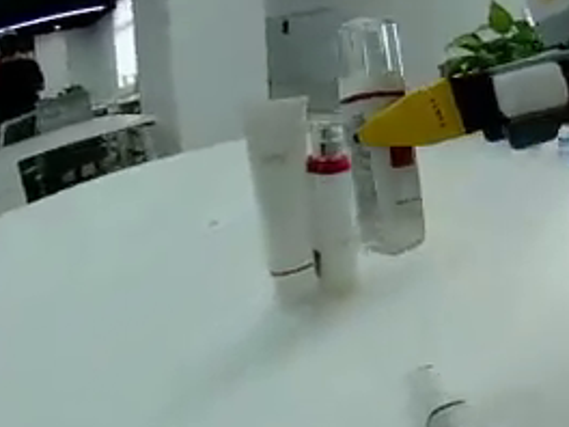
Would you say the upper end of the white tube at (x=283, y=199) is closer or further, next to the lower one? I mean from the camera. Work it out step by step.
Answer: Ends: upper (x=274, y=100); lower (x=295, y=299)
Axis, lower to upper (right, down, forward): (-0.11, -0.95, -0.29)
Result: closer
